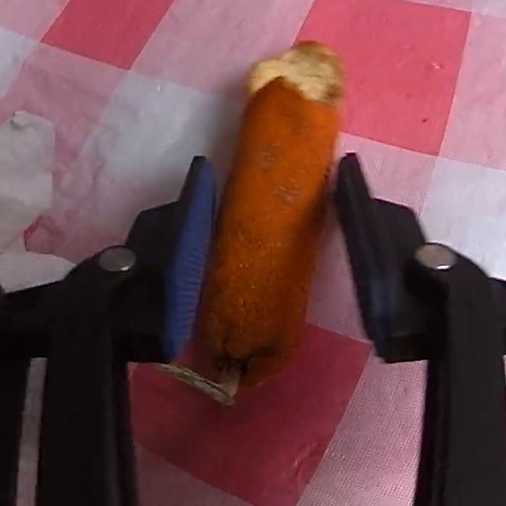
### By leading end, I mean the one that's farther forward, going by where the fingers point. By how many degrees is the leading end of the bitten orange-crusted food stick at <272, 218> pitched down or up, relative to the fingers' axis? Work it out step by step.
Ends: upper <301, 41>; lower <241, 391>
Axis, lower to upper (right, down, forward): x=0.17, y=-0.97, z=0.19
Fingers: x=0.04, y=-0.63, z=0.78
Result: 40° up

